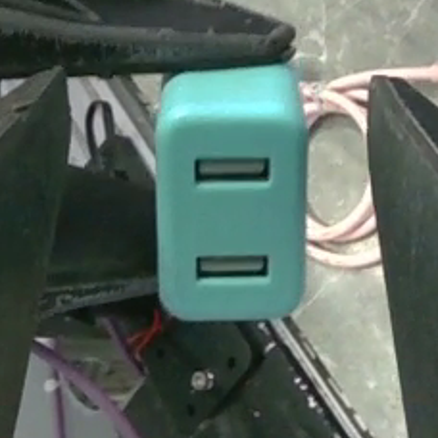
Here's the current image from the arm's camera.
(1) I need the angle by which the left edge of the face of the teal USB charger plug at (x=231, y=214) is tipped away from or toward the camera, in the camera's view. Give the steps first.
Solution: Normal (right, down, forward): x=-0.08, y=0.45, z=-0.89
Result: 4 deg away
